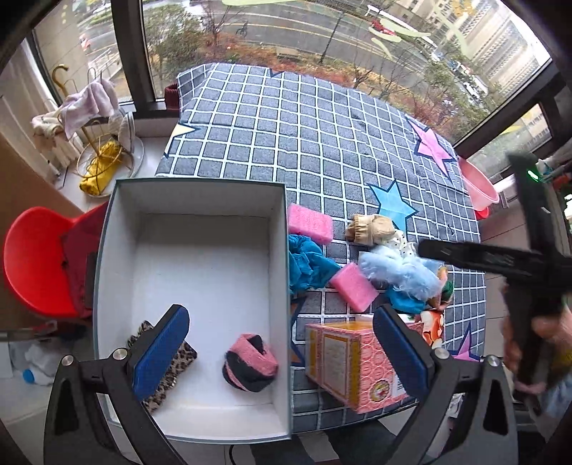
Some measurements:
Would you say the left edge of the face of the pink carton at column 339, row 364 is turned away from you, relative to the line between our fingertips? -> Yep.
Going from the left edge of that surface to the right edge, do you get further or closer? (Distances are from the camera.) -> Closer.
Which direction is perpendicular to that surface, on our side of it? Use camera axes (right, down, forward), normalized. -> (-0.97, -0.07, -0.23)
